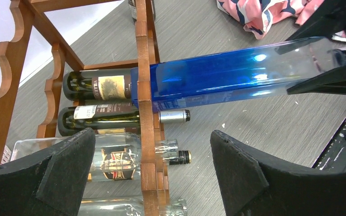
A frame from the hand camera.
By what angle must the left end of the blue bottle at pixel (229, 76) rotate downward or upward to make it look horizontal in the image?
turn it 9° up

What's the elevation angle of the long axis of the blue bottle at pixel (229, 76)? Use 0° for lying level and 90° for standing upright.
5°

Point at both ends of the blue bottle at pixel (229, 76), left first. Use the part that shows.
(149, 88) and (339, 59)

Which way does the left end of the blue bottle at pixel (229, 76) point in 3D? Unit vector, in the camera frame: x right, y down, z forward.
[-0.99, 0.13, 0.08]

